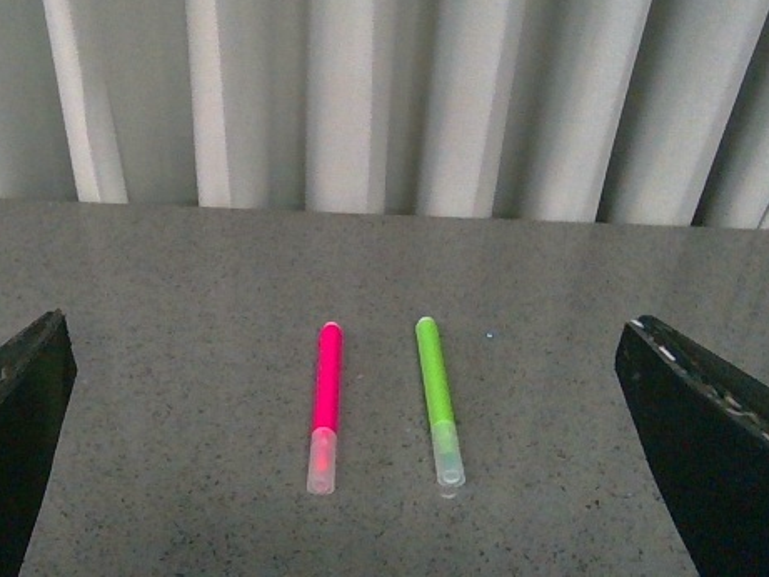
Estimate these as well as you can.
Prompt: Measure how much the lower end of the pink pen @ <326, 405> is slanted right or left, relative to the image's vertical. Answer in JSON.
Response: {"direction": "left", "degrees": 4}

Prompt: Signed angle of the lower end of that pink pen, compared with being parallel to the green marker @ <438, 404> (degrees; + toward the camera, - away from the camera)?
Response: -1

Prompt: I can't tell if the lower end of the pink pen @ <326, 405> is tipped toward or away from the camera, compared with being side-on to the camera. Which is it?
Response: Toward.

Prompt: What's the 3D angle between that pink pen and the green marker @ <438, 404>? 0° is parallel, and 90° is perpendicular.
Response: 3°.

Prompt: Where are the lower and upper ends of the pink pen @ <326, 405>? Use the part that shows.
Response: <319, 494> and <333, 322>

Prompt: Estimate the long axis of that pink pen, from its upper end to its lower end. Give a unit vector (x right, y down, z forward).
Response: x=0.01, y=0.64, z=-0.77

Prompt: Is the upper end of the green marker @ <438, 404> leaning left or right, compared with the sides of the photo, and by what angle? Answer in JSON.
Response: {"direction": "left", "degrees": 9}

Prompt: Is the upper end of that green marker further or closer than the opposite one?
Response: Further.

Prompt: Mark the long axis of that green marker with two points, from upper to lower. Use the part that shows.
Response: <424, 317> and <454, 497>

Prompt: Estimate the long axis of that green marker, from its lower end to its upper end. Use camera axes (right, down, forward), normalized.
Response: x=-0.05, y=-0.63, z=0.77

